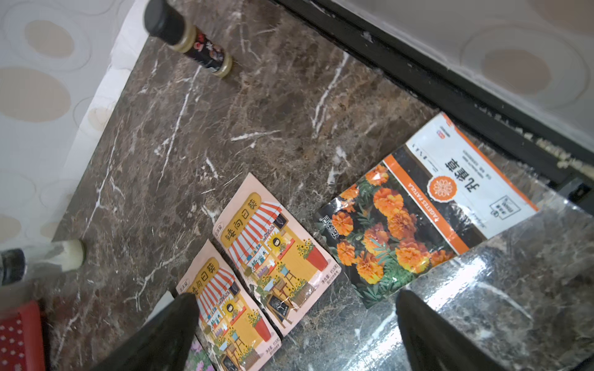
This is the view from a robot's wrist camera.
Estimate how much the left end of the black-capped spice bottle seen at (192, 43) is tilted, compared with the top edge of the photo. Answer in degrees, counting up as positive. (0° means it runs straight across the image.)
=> 34
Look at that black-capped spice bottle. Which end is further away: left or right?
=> the right end
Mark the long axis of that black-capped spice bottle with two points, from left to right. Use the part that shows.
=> (144, 11) and (230, 69)
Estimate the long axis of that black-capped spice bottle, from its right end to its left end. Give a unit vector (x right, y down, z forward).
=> (-0.47, -0.01, -0.88)
